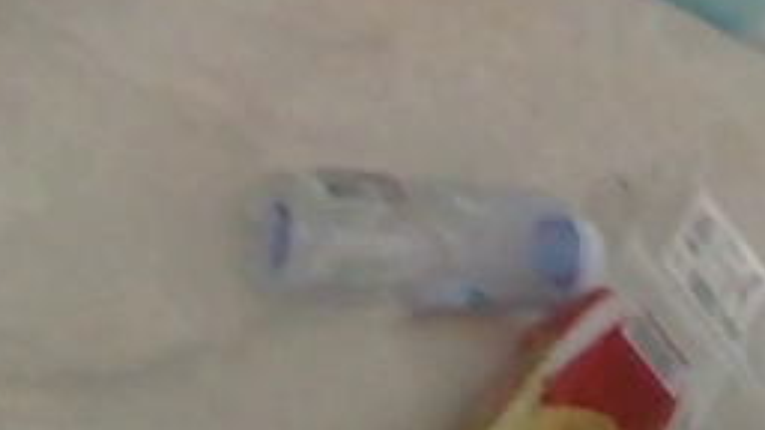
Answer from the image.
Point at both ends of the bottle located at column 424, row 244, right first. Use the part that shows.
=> column 602, row 259 and column 251, row 228
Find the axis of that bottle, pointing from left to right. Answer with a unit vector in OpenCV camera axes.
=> [0.82, 0.08, 0.57]
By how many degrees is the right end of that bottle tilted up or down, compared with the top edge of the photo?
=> Down by 5°.
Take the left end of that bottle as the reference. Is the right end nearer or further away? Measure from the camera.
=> Further away.
